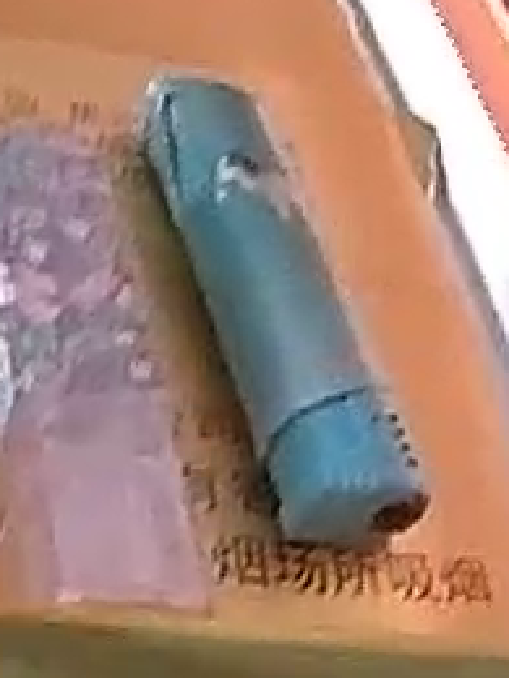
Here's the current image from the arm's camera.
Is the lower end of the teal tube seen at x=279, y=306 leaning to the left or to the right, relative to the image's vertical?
To the right
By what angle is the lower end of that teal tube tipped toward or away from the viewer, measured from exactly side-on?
Toward the viewer by 39°
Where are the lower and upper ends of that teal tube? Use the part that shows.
x=366, y=547 and x=176, y=70
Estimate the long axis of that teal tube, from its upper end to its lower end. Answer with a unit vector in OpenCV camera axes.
(0.29, 0.74, -0.61)
